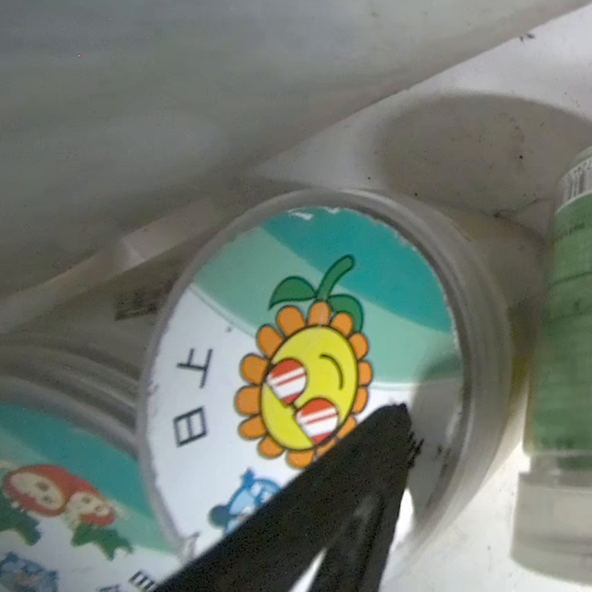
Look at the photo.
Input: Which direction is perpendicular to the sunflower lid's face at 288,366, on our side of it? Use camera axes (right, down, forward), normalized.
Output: x=-0.65, y=0.04, z=-0.75
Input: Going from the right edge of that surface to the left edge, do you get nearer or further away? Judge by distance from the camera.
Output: Further away
